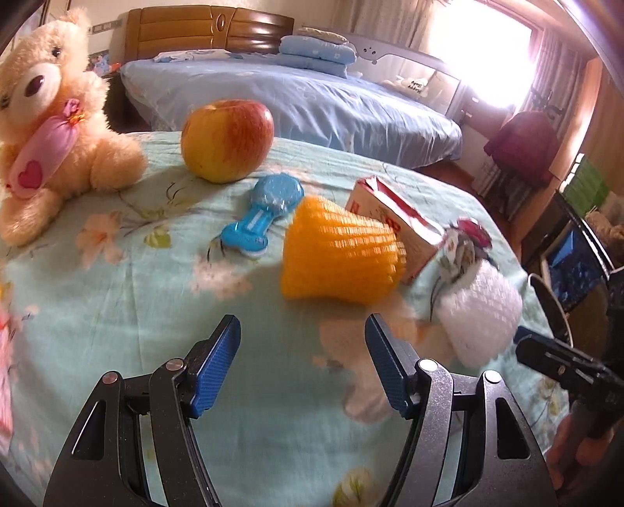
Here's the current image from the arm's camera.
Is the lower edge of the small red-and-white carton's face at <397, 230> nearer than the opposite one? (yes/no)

no

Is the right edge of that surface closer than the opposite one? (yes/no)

yes

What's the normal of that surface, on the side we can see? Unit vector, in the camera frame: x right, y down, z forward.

x=-0.68, y=0.39, z=-0.62

